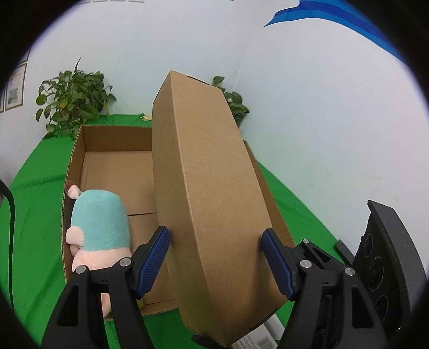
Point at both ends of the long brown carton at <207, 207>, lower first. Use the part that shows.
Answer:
<240, 343> and <180, 69>
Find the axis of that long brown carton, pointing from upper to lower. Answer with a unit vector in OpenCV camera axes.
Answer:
x=0.22, y=0.88, z=-0.43
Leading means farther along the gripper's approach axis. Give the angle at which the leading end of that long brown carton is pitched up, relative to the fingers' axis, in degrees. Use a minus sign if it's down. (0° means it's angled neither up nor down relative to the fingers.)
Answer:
53
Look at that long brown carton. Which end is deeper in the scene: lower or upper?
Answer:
The upper end
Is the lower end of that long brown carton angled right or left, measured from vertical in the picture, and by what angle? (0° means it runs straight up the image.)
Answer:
12 degrees right
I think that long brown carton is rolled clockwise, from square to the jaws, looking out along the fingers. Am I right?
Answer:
No
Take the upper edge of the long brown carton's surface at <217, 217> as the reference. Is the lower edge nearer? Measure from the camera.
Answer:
Yes
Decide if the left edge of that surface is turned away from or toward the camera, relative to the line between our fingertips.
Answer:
Toward the camera
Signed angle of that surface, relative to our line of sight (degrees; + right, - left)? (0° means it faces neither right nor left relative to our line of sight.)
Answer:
32
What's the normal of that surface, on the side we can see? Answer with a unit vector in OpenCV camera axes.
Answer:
x=0.49, y=-0.48, z=-0.73
